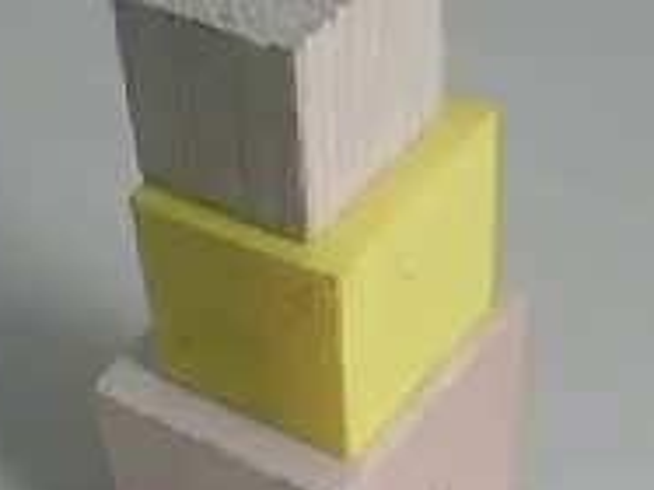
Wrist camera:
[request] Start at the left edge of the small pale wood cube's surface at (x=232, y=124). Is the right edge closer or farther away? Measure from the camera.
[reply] closer
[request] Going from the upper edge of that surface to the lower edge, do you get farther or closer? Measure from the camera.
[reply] farther
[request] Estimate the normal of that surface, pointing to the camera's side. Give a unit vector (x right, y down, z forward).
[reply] (-0.57, 0.59, -0.57)
